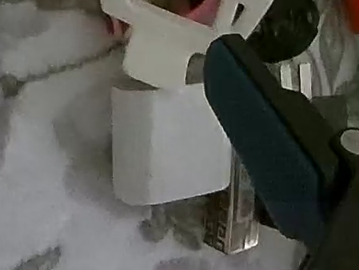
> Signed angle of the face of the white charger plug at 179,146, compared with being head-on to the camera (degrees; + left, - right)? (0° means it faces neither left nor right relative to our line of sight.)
-29
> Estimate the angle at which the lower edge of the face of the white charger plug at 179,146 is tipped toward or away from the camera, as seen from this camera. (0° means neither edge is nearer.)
away by 15 degrees
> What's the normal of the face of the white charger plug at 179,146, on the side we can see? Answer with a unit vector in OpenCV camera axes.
(0.47, 0.20, -0.86)
